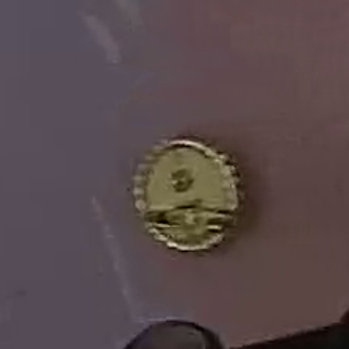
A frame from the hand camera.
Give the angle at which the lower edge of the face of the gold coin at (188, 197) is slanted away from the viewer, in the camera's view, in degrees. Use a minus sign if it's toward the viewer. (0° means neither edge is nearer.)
-4
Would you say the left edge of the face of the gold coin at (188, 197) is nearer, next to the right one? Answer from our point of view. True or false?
False
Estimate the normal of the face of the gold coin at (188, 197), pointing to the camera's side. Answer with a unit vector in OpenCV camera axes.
[-0.48, -0.08, -0.87]
